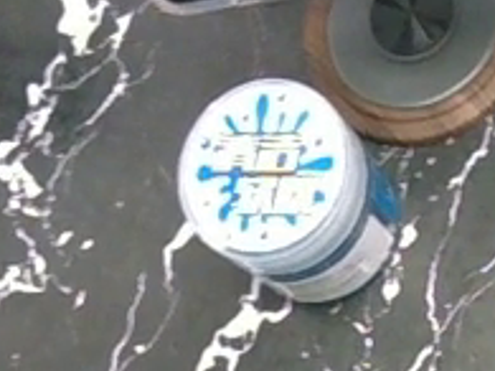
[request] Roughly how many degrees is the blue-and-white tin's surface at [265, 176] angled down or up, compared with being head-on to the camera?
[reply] 18° up
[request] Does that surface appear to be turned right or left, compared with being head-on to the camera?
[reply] Left
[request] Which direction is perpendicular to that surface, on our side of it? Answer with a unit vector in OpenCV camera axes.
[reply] x=-0.38, y=-0.29, z=-0.88
